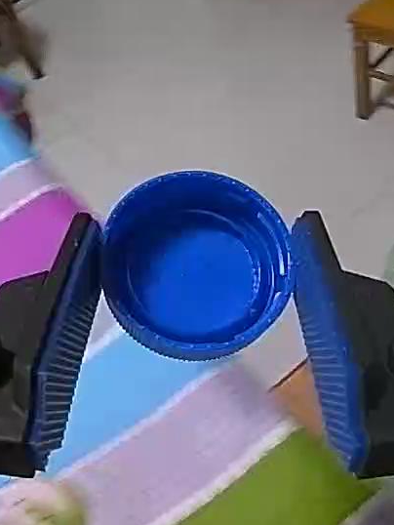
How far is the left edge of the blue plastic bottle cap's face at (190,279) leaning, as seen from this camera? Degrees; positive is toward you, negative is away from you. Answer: -2
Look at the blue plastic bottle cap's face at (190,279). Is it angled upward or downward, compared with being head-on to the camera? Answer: up
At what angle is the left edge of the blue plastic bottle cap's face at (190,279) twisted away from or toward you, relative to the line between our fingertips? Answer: 3 degrees away
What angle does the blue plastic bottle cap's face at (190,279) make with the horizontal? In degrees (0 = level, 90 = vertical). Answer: 22 degrees
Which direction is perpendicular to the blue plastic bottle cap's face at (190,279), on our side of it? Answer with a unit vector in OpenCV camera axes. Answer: (-0.03, -0.31, -0.95)
